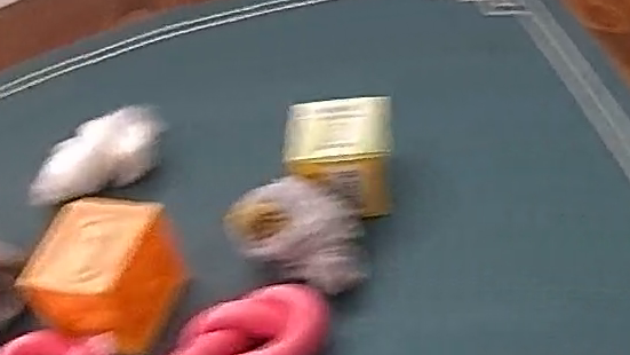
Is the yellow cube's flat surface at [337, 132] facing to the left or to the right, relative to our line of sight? Left.
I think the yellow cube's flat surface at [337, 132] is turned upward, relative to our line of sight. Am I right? Yes.
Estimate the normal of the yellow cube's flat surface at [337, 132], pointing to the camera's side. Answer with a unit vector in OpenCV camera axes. x=-0.16, y=-0.72, z=-0.67
